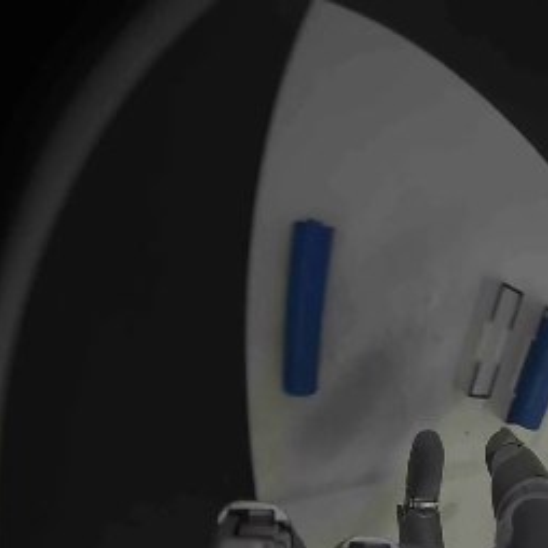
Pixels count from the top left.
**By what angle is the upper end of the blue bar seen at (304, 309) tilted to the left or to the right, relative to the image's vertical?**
right by 4 degrees

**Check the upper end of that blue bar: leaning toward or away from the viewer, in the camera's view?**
toward

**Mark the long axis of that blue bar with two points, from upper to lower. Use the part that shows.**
(314, 220) and (301, 395)

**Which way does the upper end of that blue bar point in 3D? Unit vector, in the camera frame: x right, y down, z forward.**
[0.05, -0.99, -0.09]

